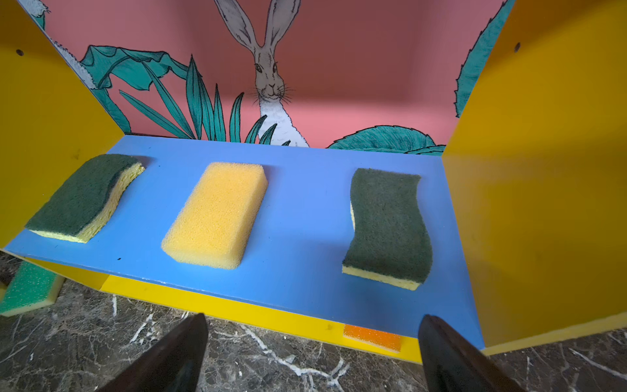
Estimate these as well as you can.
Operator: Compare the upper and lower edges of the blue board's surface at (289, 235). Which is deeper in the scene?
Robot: The upper edge
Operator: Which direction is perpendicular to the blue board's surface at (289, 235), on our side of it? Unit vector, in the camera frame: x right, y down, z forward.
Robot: [-0.07, -0.63, -0.77]
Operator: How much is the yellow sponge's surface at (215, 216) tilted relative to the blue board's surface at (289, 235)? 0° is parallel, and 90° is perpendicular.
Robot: 0 degrees
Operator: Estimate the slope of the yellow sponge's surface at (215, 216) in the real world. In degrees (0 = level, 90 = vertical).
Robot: 1 degree
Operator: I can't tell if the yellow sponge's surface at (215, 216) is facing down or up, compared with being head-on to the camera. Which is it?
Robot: Up
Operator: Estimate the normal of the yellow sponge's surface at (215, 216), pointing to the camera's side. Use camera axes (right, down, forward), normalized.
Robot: [-0.06, -0.63, -0.77]
